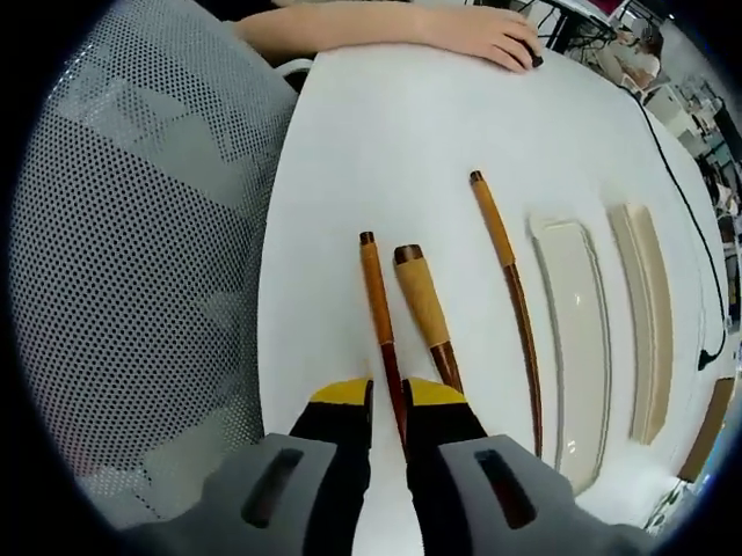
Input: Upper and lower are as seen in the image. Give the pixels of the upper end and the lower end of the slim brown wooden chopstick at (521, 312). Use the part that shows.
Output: (473, 172) and (538, 457)
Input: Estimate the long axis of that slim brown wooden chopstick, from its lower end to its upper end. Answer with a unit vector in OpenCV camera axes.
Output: x=-0.23, y=-0.96, z=0.16
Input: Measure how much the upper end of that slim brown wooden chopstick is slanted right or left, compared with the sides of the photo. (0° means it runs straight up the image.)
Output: left by 13°
